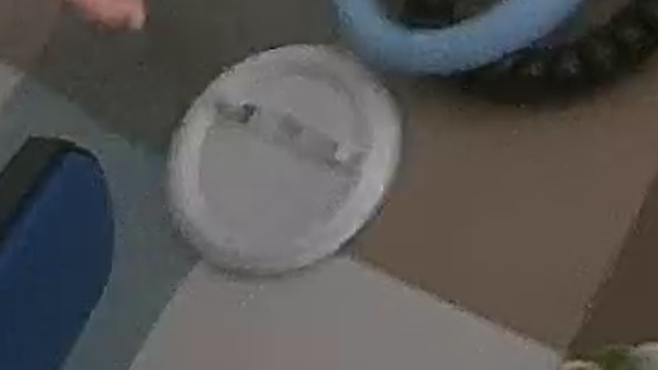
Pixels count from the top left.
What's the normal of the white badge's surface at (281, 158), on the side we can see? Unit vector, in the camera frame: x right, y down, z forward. [-0.45, -0.36, -0.82]
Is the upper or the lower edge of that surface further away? upper
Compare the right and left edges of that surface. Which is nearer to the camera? right
